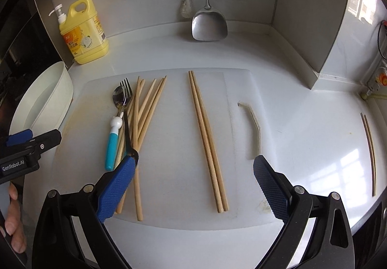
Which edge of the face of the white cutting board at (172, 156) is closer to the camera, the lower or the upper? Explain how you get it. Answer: Normal (right, down, forward): (-0.06, -0.46, -0.89)
Result: the lower edge
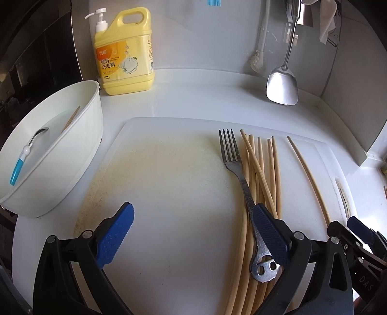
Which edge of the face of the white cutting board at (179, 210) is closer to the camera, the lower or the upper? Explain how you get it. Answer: Normal (right, down, forward): (0.02, -0.65, -0.76)
Result: the lower edge
